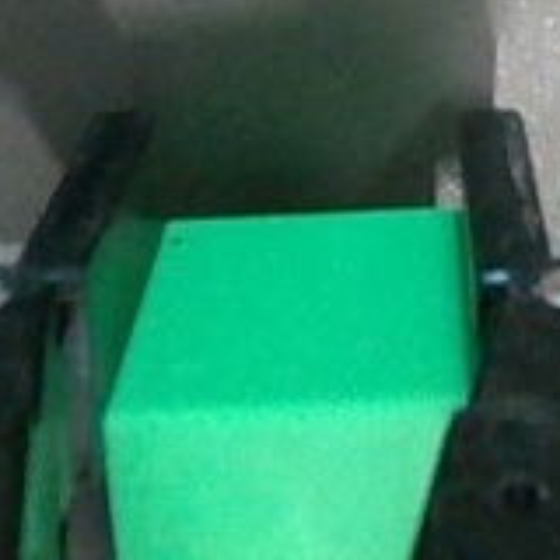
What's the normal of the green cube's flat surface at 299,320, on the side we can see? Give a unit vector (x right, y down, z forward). [-0.09, -0.81, -0.58]
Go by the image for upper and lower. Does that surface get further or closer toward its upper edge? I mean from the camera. Further.
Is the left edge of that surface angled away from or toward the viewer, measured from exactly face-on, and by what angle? 8 degrees away from the viewer.
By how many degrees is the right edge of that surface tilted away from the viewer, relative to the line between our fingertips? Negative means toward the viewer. -2
